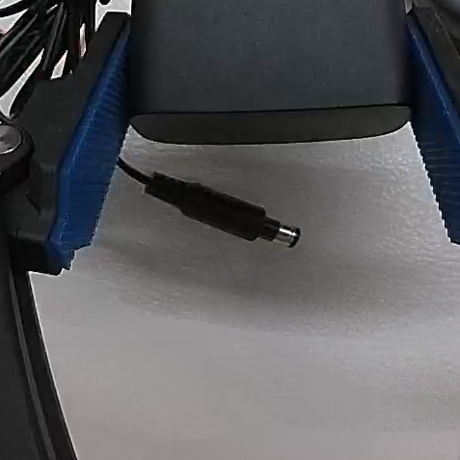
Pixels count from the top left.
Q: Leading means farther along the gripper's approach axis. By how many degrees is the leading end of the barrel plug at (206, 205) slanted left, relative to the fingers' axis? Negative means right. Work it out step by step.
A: Ends: left (116, 165); right (299, 239)
Axis, right to left (right, down, forward): x=-0.90, y=-0.37, z=0.24
Fingers: x=0.05, y=-0.76, z=0.65
Result: 67
